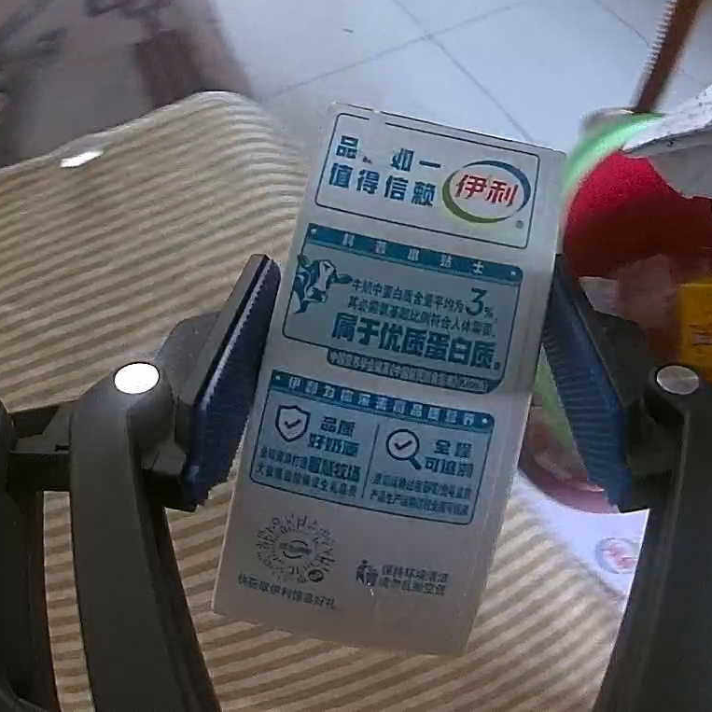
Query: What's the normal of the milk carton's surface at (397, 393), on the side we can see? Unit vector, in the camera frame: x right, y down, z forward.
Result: x=-0.01, y=0.07, z=-1.00
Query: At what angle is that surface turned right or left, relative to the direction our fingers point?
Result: Right by 5 degrees.
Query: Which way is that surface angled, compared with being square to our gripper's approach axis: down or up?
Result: Up.
